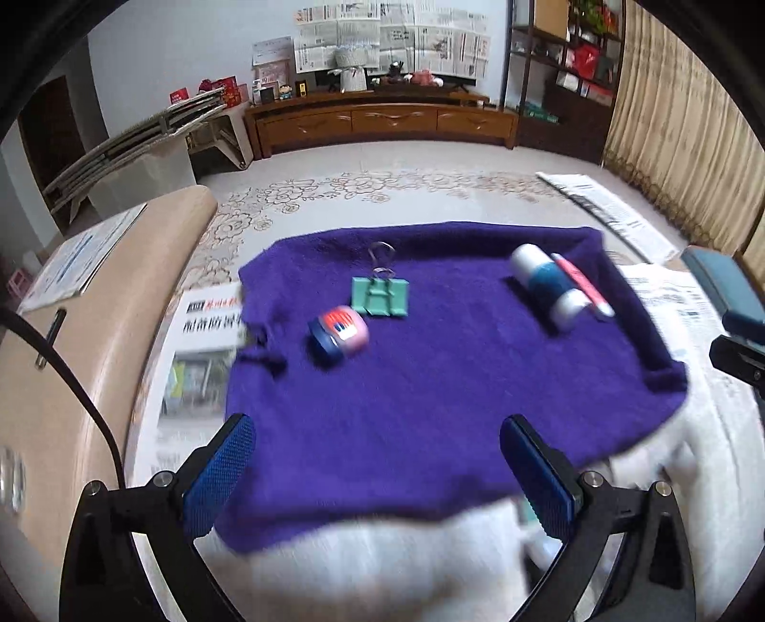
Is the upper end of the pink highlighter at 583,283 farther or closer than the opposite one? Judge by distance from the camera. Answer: farther
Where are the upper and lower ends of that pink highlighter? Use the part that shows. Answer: 552,252 and 612,317
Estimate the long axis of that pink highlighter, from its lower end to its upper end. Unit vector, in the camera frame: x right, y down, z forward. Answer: x=-0.36, y=-0.70, z=0.61
